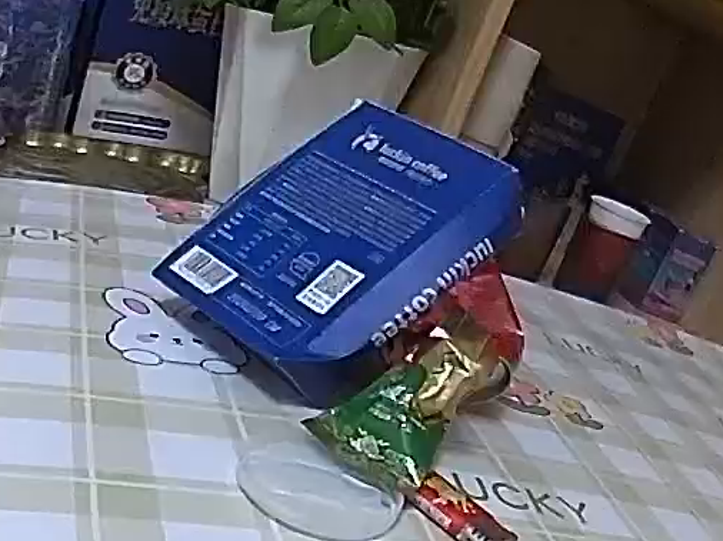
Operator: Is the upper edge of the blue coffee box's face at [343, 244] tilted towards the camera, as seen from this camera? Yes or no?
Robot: No.
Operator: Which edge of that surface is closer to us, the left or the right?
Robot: The right edge.
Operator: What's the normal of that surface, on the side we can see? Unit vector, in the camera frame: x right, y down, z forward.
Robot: [-0.30, -0.63, -0.71]
